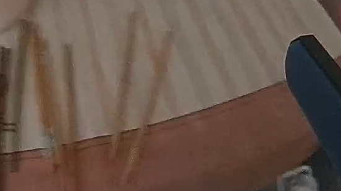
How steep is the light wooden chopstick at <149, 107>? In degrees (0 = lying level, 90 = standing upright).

0°.

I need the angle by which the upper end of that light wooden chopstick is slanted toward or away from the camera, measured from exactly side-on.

23° away from the camera.

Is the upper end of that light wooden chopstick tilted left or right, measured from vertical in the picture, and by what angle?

17° right.

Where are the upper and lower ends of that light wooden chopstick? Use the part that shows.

<171, 29> and <125, 184>

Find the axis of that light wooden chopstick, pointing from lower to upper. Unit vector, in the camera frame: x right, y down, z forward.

(0.22, -0.88, 0.41)

